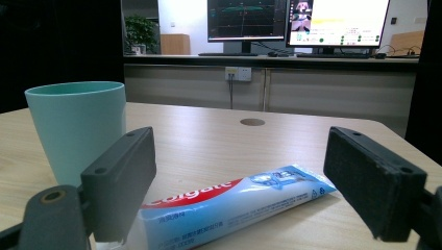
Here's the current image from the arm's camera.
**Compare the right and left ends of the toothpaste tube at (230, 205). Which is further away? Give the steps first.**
Ends: right (328, 174); left (126, 238)
Axis, left to right (right, down, forward): (0.85, -0.07, 0.53)
Result: The right end.

